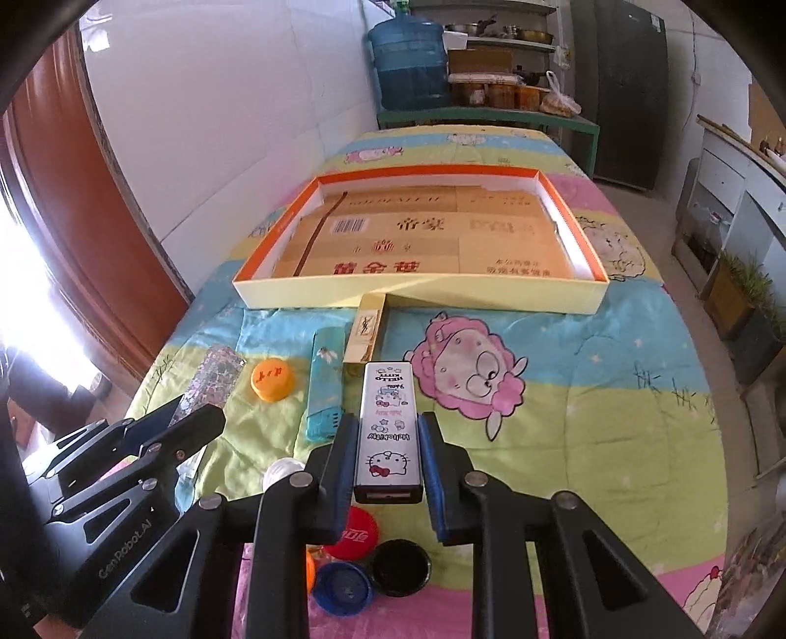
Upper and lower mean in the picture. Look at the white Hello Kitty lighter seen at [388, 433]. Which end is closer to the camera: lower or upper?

the lower end

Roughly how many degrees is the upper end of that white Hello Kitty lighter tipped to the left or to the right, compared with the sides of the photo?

1° to the right

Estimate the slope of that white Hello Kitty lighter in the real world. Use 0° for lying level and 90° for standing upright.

18°

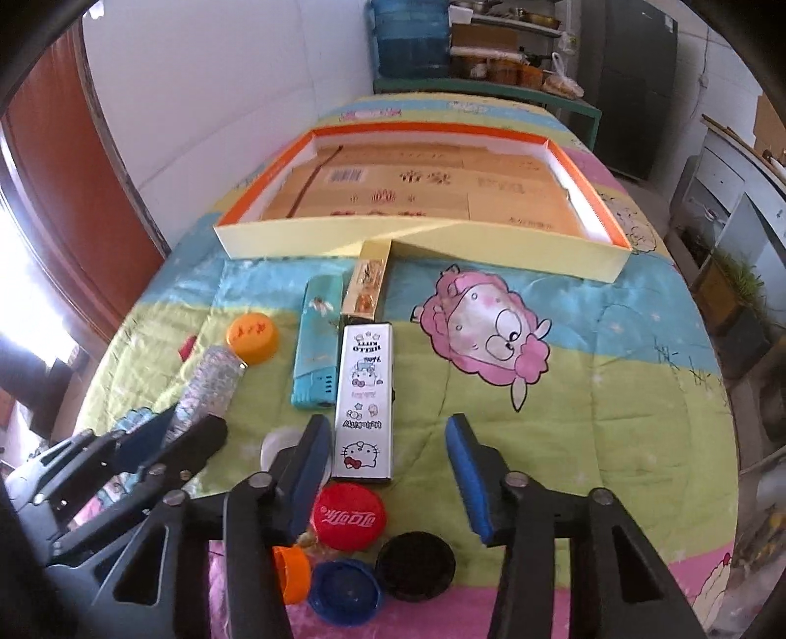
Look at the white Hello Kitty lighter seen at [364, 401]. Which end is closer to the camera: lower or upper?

the lower end

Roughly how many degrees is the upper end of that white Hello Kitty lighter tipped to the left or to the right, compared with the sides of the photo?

1° to the right

